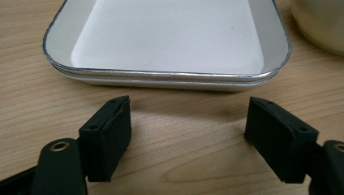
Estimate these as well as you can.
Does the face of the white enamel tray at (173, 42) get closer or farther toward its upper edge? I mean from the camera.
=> Farther
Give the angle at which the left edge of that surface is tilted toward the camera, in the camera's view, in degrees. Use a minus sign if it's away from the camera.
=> 0
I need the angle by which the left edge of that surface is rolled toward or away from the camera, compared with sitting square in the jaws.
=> 0°
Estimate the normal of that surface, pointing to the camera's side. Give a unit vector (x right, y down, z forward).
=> x=0.00, y=-0.47, z=-0.88
